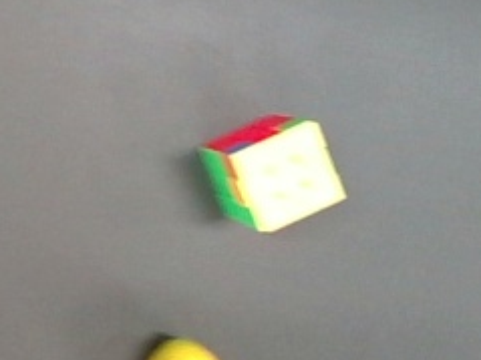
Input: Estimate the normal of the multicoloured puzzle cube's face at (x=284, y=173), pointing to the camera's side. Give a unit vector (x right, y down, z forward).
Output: [0.40, 0.14, -0.91]
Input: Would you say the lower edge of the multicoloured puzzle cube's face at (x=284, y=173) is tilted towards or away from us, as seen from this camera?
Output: away from us
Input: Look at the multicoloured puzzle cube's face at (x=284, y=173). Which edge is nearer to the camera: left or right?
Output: the left edge
